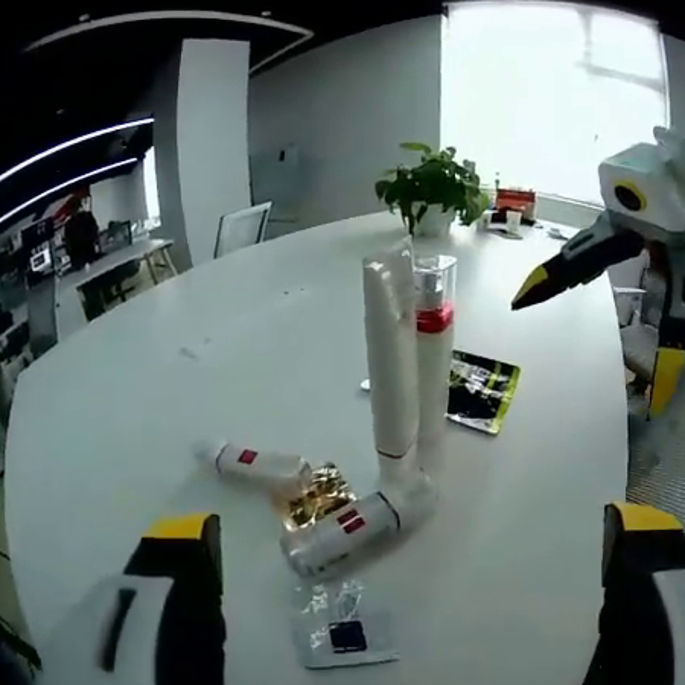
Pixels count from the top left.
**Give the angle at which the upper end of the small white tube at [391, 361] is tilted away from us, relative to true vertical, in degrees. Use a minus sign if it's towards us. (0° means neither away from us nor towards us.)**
1

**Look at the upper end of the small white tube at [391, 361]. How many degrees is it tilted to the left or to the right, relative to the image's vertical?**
Left by 2 deg

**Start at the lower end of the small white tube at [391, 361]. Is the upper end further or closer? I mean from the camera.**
Closer

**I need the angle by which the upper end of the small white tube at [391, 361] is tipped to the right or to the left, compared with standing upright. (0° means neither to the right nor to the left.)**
0 deg

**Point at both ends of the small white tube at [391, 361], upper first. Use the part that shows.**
[387, 241] and [398, 481]

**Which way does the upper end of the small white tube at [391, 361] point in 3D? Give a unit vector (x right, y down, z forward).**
(-0.11, -0.87, -0.48)

